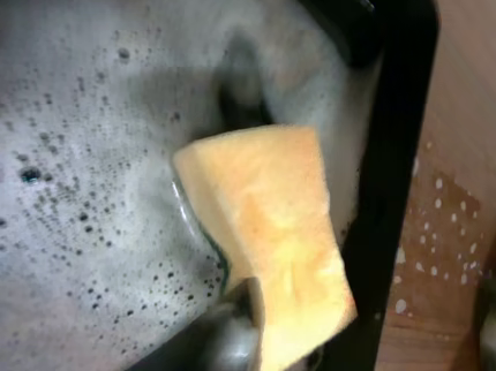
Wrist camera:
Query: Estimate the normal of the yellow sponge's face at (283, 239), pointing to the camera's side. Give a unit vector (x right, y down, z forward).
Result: [0.42, -0.08, -0.90]
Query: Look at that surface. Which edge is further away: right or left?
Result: right
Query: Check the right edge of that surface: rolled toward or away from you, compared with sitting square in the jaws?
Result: away
